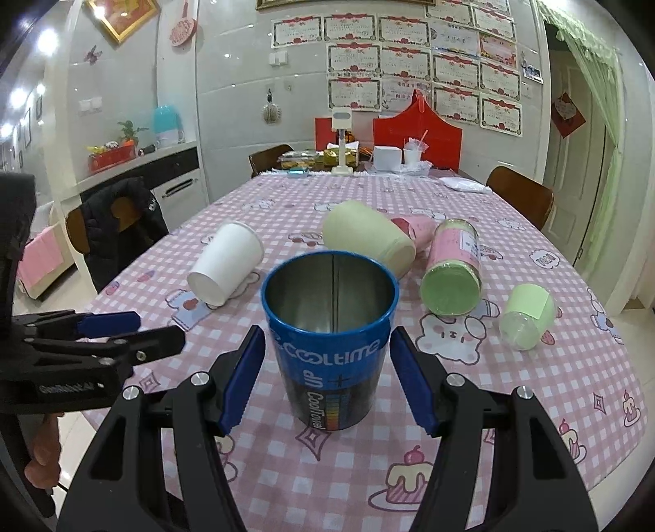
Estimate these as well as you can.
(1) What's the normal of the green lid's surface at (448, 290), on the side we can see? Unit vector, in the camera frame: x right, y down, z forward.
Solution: x=-0.47, y=0.42, z=-0.77
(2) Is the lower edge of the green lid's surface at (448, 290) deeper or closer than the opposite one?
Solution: deeper
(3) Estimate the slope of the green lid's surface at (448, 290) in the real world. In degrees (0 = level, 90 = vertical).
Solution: 86 degrees
